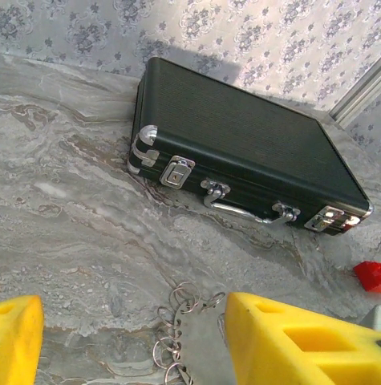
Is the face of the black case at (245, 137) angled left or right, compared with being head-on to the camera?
right
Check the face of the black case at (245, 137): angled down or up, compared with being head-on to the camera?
up
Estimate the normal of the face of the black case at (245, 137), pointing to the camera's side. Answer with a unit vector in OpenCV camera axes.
x=0.45, y=-0.63, z=-0.63
